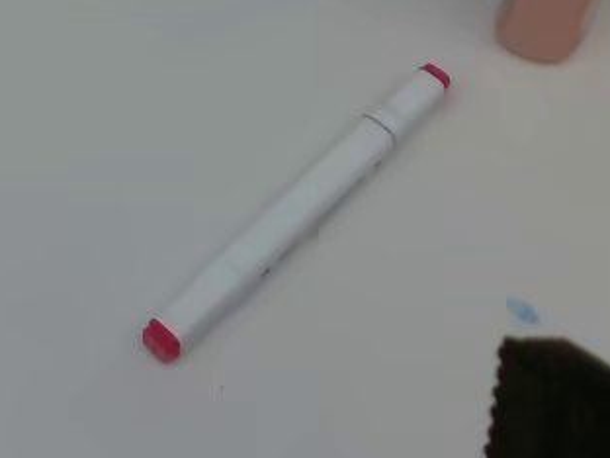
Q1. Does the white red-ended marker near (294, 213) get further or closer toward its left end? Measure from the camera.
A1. Closer

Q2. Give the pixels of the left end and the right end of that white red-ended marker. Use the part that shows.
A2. (151, 353) and (442, 71)

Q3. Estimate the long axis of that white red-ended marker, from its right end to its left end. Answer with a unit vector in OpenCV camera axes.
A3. x=-0.63, y=0.62, z=-0.46

